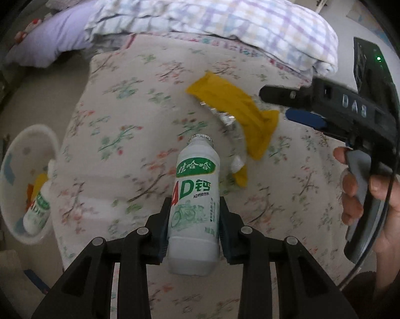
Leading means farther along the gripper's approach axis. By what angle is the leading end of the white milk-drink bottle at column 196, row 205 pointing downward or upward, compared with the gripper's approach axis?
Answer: upward by 38 degrees
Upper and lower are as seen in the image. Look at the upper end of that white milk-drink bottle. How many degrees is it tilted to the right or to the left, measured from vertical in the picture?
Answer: to the right by 3 degrees
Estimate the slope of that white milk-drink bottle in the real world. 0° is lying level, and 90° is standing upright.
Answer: 16 degrees
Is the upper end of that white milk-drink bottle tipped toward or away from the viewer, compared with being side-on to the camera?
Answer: away from the viewer
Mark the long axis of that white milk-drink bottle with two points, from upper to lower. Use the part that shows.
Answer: column 199, row 134 and column 192, row 275
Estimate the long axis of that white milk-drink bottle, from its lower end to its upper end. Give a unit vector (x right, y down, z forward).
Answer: [0.03, -0.79, 0.61]
